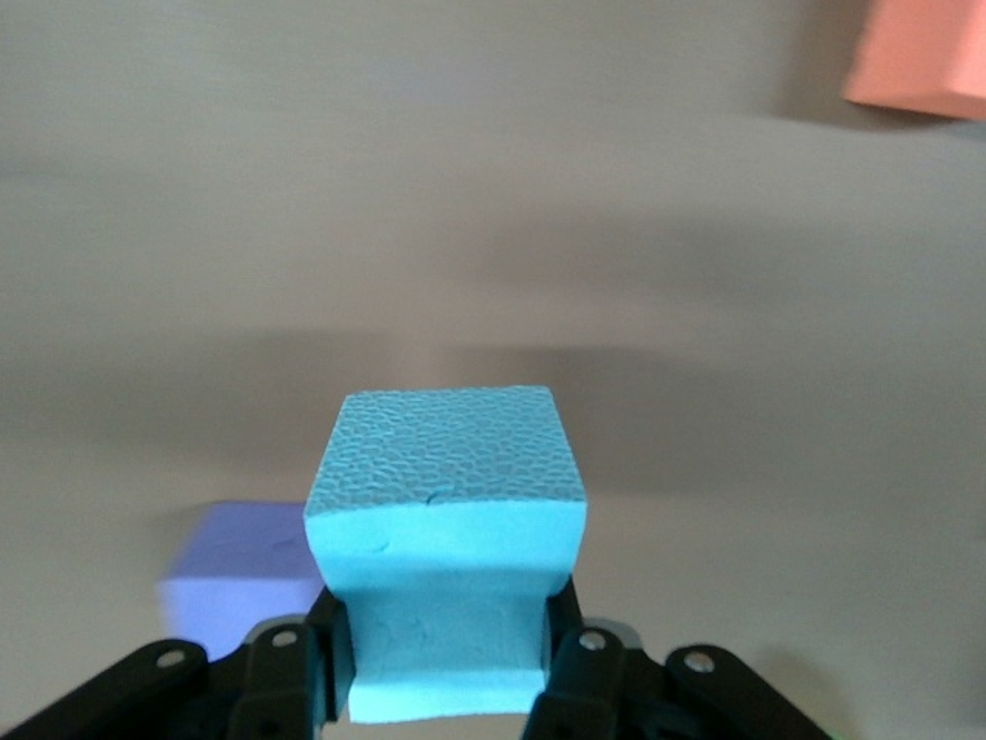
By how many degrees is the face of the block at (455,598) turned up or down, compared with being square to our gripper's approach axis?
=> down by 14°
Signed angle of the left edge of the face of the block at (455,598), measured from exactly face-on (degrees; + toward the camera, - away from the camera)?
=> 0
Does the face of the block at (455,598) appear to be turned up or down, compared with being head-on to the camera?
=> down
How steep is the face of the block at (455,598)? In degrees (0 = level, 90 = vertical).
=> 2°
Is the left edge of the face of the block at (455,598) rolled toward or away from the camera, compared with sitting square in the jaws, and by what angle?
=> toward by 3°
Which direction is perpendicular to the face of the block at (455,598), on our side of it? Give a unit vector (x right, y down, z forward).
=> x=0.06, y=0.35, z=-0.94
